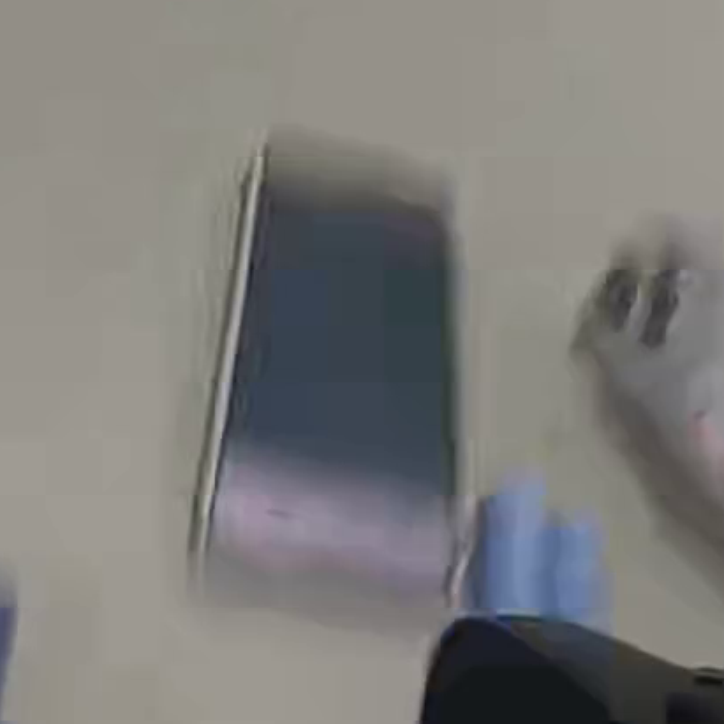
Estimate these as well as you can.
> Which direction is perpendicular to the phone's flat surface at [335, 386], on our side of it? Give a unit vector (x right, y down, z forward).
x=0.36, y=-0.58, z=-0.73
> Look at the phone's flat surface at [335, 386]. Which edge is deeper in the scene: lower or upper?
Upper.
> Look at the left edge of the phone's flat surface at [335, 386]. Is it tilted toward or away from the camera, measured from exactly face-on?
Toward.
